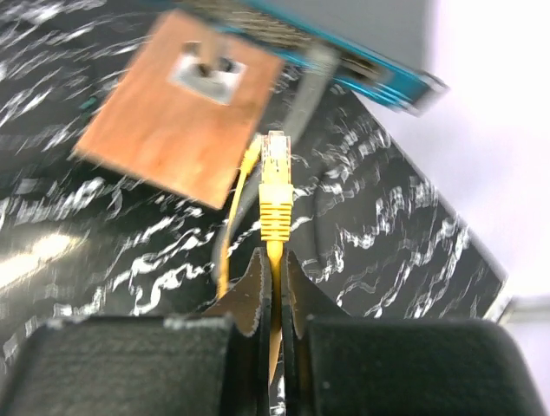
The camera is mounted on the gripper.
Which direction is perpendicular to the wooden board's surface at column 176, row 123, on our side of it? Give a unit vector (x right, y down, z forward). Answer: x=0.30, y=-0.32, z=-0.90
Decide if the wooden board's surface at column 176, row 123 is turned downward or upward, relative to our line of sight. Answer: Up.
